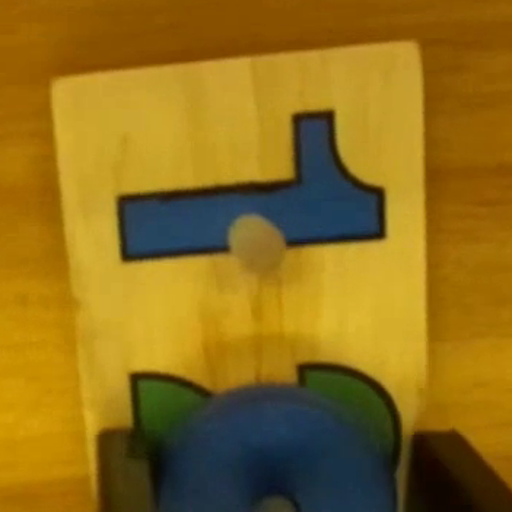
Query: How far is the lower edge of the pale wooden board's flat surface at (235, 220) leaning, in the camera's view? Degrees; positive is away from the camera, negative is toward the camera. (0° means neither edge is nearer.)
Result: 7
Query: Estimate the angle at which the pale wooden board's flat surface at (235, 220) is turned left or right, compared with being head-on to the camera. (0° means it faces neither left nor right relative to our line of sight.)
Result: right by 6 degrees
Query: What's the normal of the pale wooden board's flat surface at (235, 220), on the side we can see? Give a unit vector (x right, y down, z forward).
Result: x=0.12, y=0.15, z=-0.98
